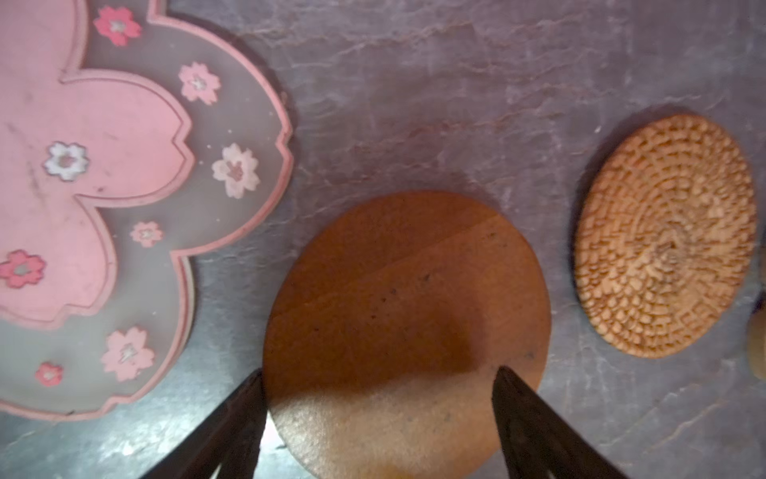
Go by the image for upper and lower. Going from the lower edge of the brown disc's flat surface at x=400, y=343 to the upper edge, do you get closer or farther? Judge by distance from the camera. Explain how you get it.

Normal (right, down, forward): (0.21, 0.08, -0.97)
Result: Closer

